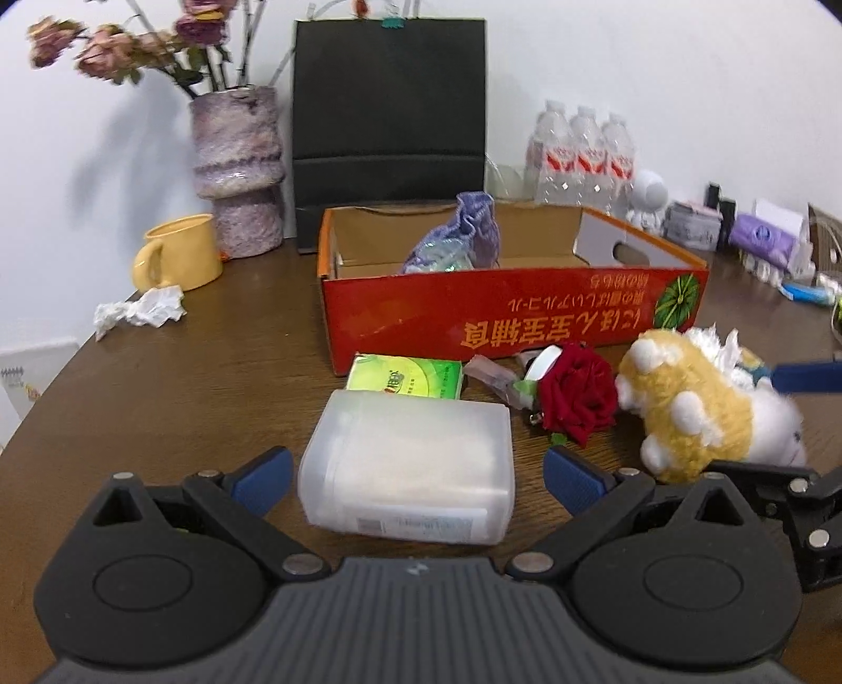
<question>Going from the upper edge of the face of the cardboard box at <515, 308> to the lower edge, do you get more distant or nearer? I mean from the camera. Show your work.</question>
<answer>Normal (right, down, forward): [0.20, 0.53, -0.82]
Result: More distant</answer>
